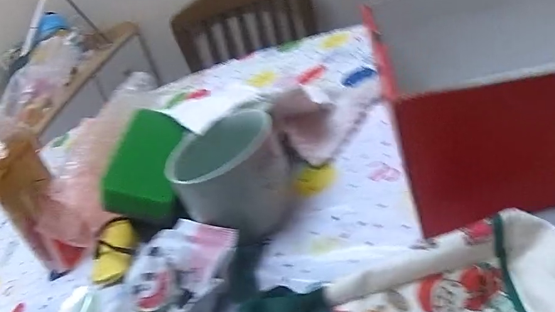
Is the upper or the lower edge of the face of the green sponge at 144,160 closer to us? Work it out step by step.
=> Normal (right, down, forward): (0.22, -0.72, -0.66)
Result: the lower edge
